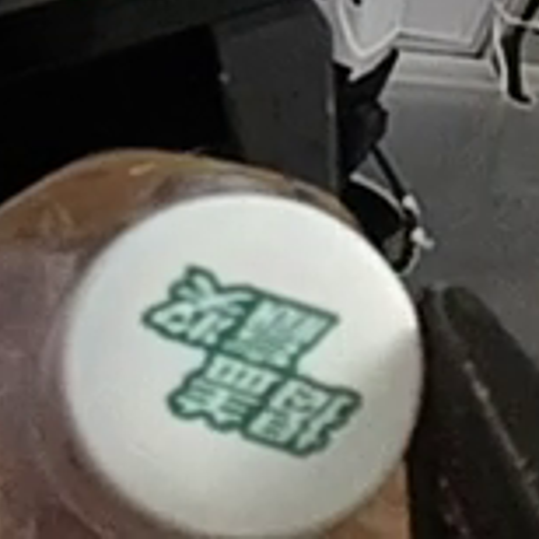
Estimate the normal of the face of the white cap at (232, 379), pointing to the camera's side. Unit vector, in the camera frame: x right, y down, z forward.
[0.23, -0.08, -0.97]
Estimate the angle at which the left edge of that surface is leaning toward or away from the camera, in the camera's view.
12 degrees toward
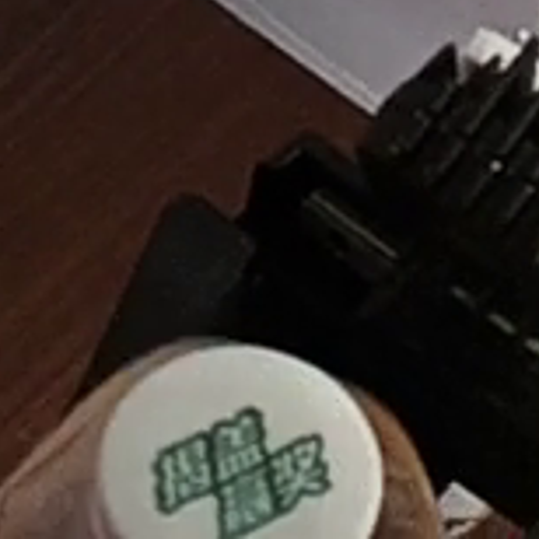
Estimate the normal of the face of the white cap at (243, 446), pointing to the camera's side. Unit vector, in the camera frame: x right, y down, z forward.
[0.11, -0.44, -0.89]
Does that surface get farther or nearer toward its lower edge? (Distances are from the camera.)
nearer
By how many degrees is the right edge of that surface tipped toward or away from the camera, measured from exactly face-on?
6 degrees away
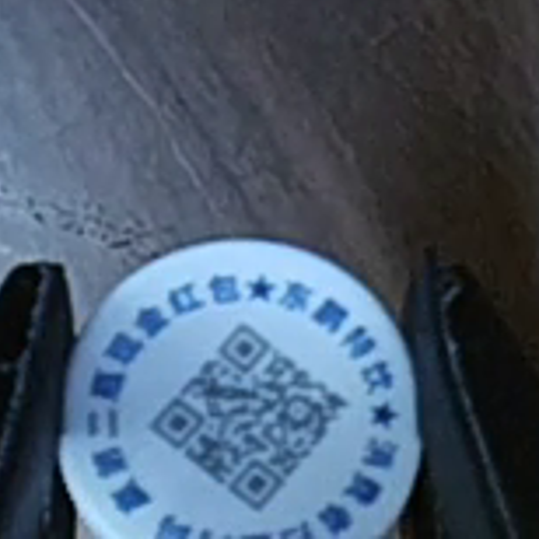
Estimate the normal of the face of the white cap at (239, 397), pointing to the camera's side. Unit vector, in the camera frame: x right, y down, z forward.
[0.01, -0.14, -0.99]
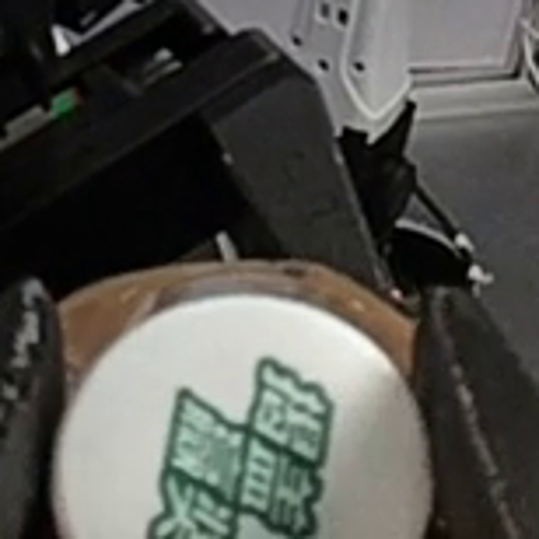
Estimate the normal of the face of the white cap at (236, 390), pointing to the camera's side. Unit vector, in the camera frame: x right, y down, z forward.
[0.12, -0.29, -0.95]
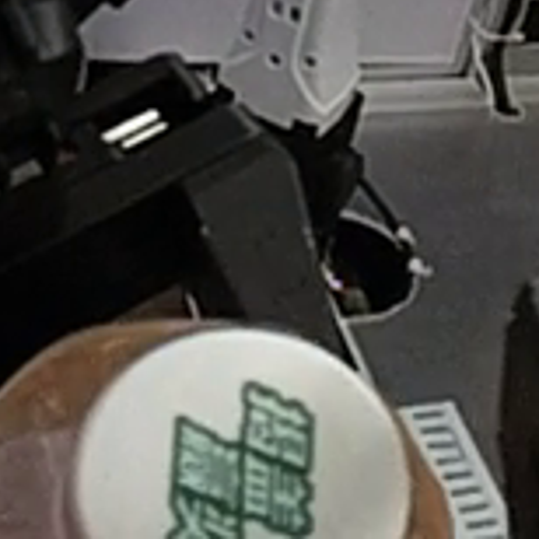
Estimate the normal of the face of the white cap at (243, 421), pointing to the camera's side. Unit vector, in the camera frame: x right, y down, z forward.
[0.30, -0.52, -0.80]
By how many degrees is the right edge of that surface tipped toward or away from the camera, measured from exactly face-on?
19 degrees away
